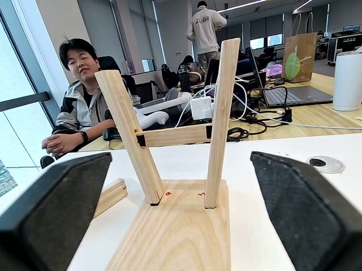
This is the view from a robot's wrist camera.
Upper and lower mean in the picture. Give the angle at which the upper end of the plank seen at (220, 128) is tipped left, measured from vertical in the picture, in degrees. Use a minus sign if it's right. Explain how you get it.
Ends: upper (232, 38); lower (209, 208)
Result: -7
